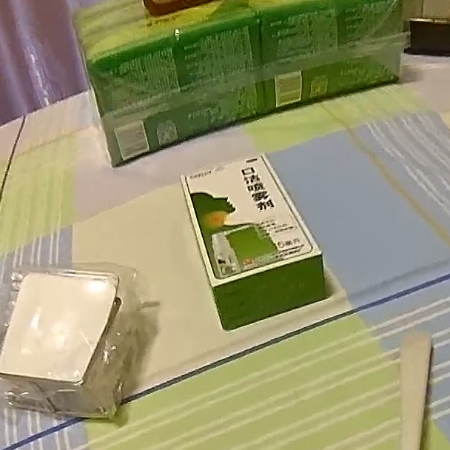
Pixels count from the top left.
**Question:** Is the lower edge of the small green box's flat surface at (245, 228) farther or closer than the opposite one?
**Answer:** closer

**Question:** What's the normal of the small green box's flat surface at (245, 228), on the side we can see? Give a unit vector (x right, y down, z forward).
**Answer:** (-0.19, -0.80, -0.57)

